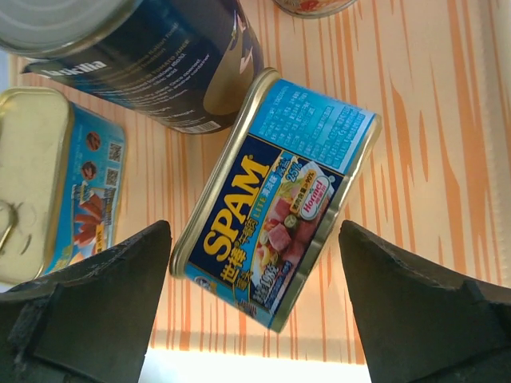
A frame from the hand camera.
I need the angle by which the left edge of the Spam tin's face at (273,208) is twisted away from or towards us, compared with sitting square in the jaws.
17° away from us
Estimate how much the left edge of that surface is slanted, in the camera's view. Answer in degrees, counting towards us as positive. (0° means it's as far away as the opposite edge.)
-14
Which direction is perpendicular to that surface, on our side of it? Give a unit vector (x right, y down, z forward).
[-0.29, -0.09, -0.95]
